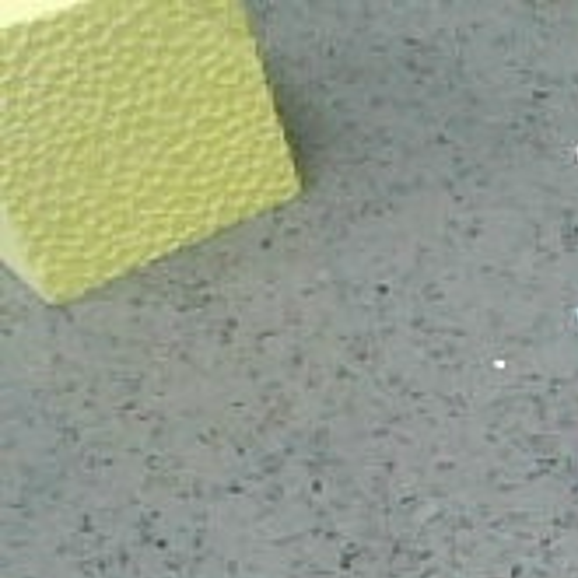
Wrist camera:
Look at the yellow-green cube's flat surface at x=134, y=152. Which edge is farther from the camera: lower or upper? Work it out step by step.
Normal (right, down, forward): [0.49, 0.46, -0.74]
Result: the lower edge
